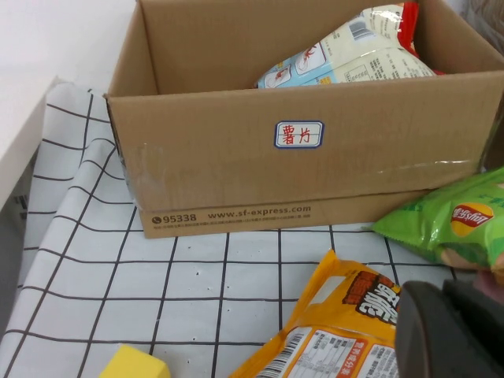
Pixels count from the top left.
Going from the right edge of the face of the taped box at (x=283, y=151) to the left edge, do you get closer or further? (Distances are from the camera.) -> Closer
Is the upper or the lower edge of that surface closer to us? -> The upper edge
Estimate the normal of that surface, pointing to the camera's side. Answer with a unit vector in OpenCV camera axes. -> (0.08, 0.67, -0.74)
